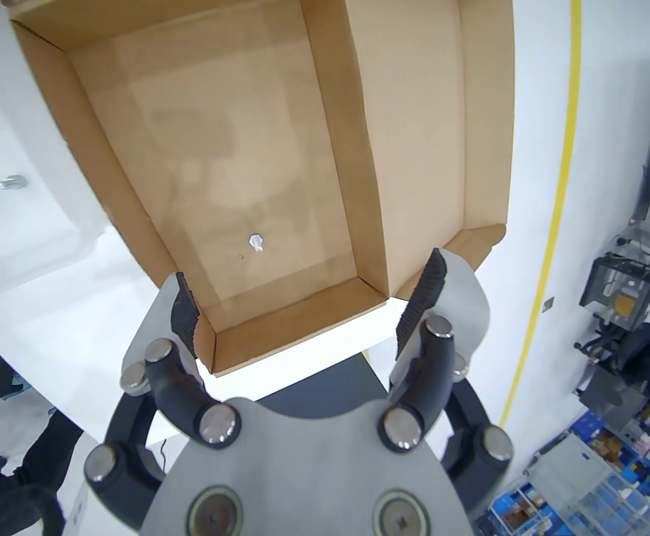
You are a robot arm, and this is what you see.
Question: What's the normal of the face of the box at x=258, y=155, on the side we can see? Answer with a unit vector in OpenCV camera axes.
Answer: [0.33, 0.40, -0.86]

